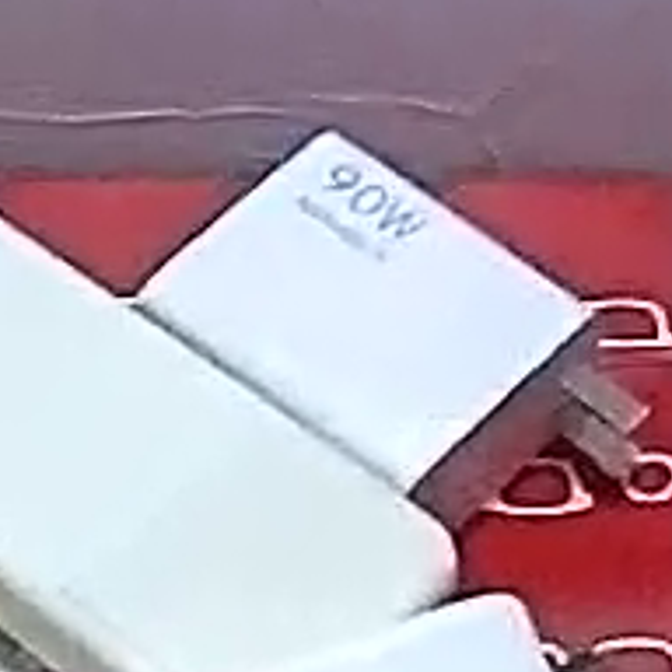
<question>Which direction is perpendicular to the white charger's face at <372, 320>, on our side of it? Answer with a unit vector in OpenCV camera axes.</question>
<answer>x=0.02, y=-0.60, z=-0.80</answer>
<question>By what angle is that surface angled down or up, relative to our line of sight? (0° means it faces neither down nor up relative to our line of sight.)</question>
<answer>38° up</answer>
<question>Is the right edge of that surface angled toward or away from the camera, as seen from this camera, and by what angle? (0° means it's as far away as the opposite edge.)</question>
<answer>3° away</answer>
